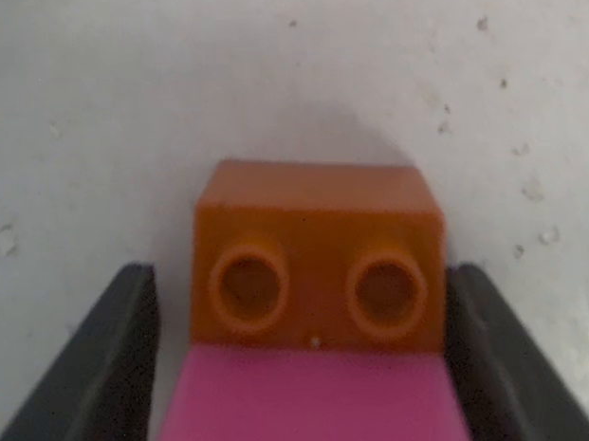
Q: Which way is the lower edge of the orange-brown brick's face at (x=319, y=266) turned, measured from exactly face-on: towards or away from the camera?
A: away
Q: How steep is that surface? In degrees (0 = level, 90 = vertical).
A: 2°
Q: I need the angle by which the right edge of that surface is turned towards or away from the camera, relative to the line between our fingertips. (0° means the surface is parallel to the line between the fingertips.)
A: towards by 2°
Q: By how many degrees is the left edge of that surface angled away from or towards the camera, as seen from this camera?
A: away by 2°
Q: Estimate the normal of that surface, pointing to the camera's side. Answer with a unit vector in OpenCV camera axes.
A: x=-0.06, y=0.35, z=-0.94
